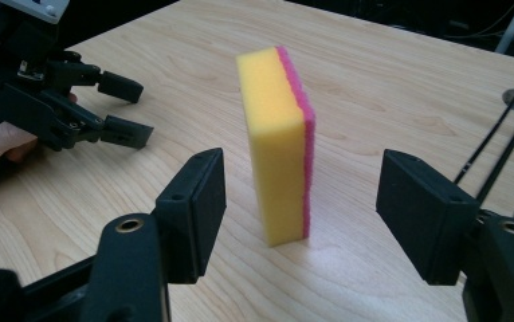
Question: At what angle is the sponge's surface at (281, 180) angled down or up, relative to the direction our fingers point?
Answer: 30 degrees down.

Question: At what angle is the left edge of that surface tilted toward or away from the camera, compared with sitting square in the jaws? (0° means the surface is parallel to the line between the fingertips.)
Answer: 10 degrees toward.

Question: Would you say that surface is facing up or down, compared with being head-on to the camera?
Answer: Down.

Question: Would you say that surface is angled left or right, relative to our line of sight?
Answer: Right.

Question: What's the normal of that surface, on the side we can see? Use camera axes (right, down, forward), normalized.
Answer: [0.12, 0.73, -0.67]

